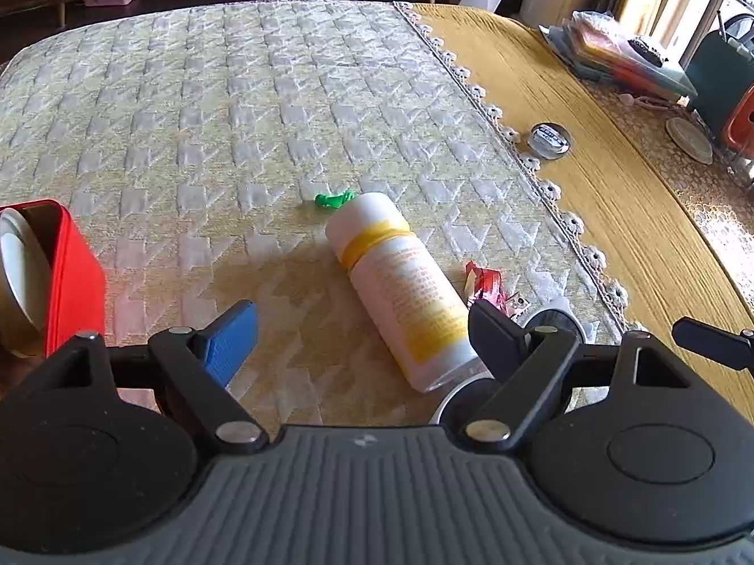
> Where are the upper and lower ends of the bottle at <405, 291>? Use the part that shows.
<354, 197> and <455, 385>
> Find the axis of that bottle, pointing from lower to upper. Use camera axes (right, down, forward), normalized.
[-0.42, -0.83, 0.38]
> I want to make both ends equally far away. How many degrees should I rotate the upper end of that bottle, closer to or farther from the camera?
Turn it 21 degrees closer to the camera.
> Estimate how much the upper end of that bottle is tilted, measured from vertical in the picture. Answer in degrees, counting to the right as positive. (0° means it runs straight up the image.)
-28
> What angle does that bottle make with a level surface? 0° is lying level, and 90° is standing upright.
2 degrees.
